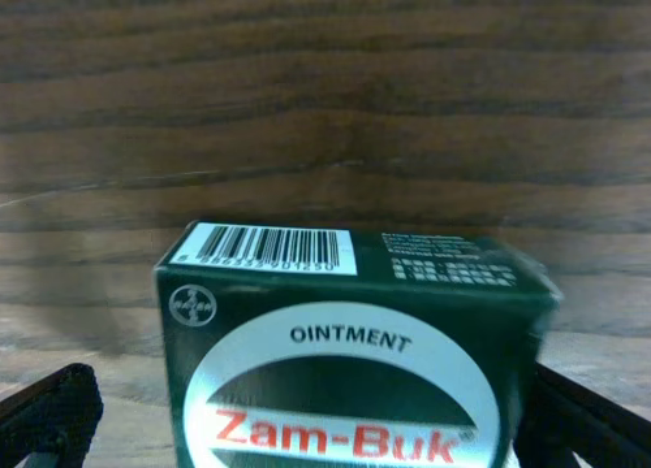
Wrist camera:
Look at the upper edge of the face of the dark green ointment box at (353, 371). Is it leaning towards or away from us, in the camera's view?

Towards

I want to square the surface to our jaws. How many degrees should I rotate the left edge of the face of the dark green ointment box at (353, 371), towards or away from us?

Turn it 3° towards us

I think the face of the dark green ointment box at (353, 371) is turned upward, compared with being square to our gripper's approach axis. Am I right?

Yes

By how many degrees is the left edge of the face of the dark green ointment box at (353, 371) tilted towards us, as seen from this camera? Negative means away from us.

5

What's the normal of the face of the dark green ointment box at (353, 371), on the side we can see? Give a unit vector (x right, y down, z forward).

x=0.02, y=0.27, z=-0.96

